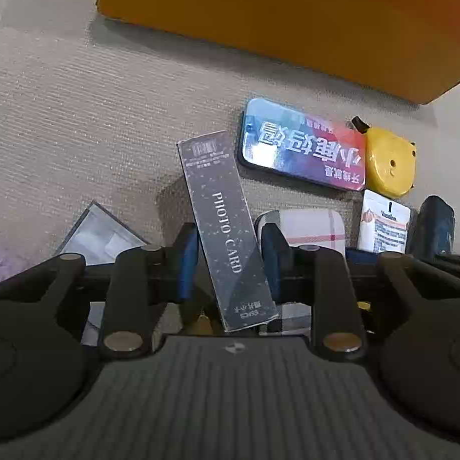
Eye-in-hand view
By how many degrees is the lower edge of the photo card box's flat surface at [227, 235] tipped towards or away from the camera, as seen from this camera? 7 degrees towards the camera
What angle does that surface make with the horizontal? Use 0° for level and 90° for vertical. 20 degrees
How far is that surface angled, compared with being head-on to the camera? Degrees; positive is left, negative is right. -3
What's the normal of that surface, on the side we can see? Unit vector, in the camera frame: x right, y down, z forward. (0.07, -0.13, -0.99)
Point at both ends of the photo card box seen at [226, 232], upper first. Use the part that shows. [202, 135] and [252, 328]
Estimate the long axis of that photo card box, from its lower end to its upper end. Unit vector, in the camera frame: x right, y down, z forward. (-0.25, -0.96, 0.11)
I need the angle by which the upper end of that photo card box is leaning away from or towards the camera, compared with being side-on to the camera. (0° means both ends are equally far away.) 6 degrees away from the camera
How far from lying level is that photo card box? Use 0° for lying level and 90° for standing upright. 3 degrees
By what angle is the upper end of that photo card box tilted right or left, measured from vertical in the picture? 15 degrees left
